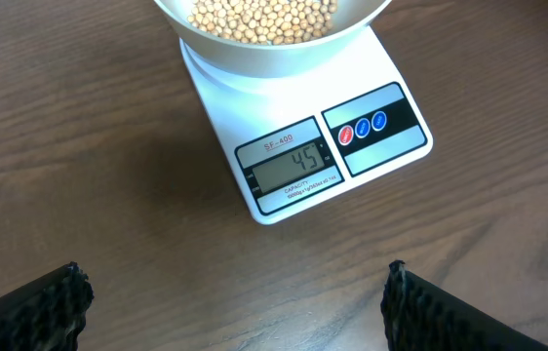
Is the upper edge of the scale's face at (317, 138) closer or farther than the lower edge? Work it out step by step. Normal (right, down, forward): x=0.12, y=-0.15, z=-0.98
Result: Farther
